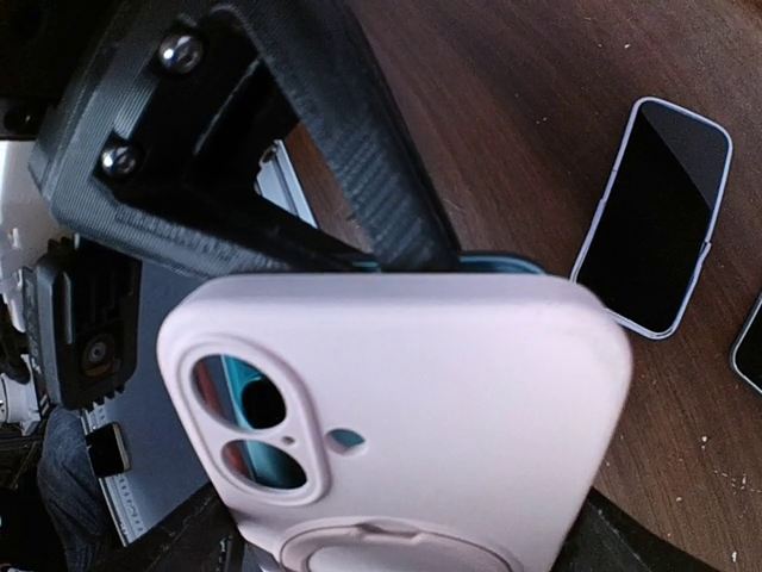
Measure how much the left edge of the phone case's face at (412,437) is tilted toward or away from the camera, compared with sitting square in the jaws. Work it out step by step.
Normal (right, down, forward): [-0.16, 0.39, -0.91]
Line between the fingertips: [1.00, -0.02, -0.03]
Result: 8 degrees away
